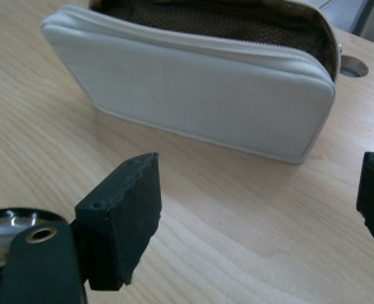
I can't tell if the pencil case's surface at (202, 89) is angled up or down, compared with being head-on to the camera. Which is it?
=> down
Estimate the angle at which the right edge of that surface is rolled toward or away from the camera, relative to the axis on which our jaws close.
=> 16 degrees toward the camera
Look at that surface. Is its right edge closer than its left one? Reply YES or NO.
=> YES
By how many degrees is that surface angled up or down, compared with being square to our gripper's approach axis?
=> 41 degrees down
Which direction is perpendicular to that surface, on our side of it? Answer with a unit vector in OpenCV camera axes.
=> [-0.36, 0.82, -0.45]
